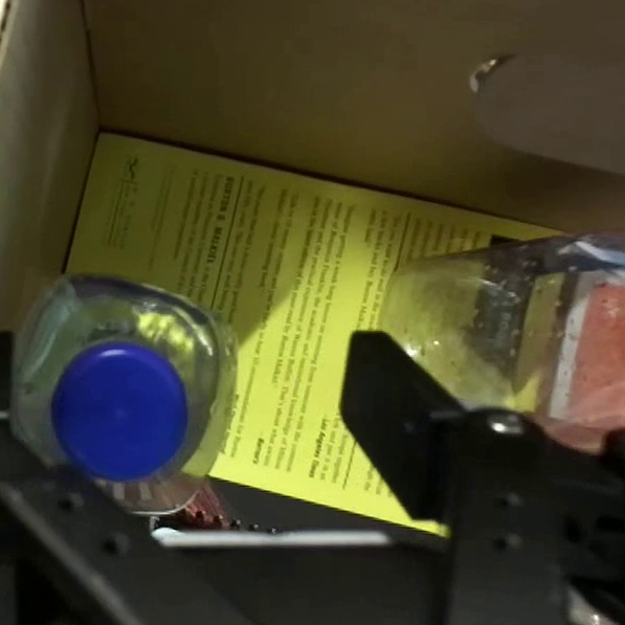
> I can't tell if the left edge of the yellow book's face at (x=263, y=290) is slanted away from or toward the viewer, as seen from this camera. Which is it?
toward
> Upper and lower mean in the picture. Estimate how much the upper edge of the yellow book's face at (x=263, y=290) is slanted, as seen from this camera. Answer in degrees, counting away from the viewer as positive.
2
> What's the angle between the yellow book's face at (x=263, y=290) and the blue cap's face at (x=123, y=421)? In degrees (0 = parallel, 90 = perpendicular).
7 degrees
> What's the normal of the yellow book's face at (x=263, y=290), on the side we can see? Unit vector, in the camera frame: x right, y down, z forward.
(0.24, -0.01, -0.97)
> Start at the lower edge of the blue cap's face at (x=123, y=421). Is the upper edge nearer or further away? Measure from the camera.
nearer
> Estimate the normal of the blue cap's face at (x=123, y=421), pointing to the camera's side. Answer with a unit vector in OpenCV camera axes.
(0.29, 0.09, -0.95)
